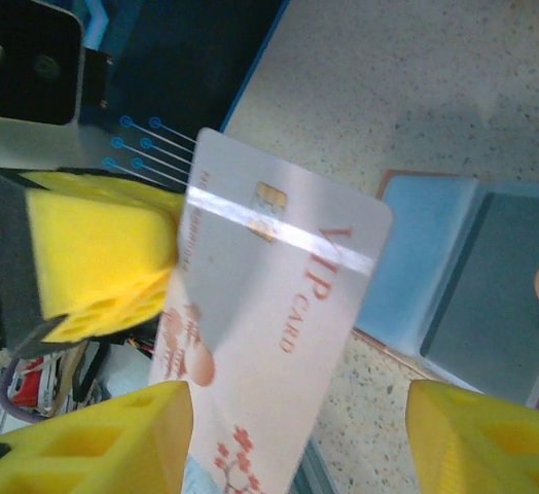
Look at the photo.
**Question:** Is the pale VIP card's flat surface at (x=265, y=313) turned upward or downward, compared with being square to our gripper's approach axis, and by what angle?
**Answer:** 21 degrees up

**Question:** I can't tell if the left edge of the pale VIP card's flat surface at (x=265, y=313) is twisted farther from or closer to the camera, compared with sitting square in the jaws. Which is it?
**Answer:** Farther

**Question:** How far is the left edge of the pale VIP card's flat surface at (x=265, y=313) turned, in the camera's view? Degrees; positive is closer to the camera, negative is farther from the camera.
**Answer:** -38

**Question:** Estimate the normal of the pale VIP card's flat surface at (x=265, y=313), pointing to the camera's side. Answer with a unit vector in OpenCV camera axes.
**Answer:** x=-0.60, y=0.07, z=-0.80

